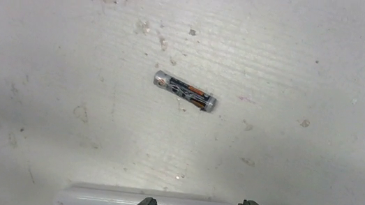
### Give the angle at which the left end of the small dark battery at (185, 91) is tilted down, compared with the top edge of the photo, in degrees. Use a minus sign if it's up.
-27

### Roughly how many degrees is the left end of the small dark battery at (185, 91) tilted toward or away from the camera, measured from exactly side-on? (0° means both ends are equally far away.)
13 deg away.

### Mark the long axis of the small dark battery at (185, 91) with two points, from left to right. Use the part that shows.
(154, 76) and (214, 106)

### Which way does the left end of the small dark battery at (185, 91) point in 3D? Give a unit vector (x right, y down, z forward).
(-0.88, -0.43, 0.21)

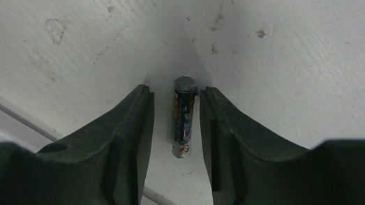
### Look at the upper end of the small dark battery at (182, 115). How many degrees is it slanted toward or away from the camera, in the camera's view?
33 deg toward.

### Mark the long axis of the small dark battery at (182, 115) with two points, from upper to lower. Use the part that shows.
(186, 76) and (179, 157)

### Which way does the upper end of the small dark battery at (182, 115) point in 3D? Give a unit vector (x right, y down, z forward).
(0.07, -0.87, -0.49)

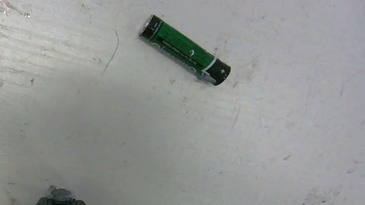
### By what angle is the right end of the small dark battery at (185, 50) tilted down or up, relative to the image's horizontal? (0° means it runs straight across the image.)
36 deg down.

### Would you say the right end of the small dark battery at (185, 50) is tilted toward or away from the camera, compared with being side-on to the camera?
Away.

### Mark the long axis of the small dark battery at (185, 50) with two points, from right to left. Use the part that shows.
(225, 79) and (146, 22)

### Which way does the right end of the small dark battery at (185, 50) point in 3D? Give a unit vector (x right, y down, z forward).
(0.76, 0.56, 0.34)

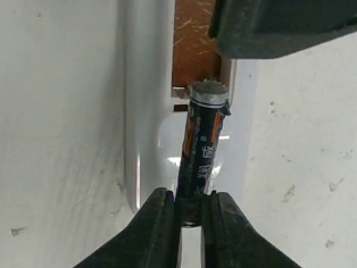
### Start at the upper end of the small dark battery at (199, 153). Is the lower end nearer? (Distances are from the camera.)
No.

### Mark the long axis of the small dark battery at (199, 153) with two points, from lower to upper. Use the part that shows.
(184, 226) and (213, 80)

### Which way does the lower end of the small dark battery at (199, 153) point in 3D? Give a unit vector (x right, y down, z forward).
(-0.16, 0.90, 0.40)

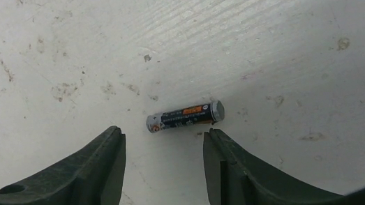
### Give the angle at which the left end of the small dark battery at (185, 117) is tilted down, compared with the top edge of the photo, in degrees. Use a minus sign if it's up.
9

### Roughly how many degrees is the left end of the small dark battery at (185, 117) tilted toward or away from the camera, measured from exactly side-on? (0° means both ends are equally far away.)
25 deg away.

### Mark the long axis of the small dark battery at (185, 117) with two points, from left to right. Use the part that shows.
(146, 123) and (224, 111)

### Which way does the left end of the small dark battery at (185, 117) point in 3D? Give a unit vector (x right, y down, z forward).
(-0.90, 0.17, 0.41)

